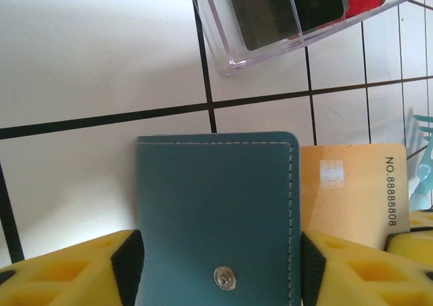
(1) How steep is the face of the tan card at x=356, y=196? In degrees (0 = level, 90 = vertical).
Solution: 40 degrees
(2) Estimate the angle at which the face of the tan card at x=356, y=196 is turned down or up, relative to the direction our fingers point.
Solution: 29 degrees up
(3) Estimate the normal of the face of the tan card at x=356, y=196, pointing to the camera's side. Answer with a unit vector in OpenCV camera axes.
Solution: x=-0.04, y=-0.02, z=-1.00
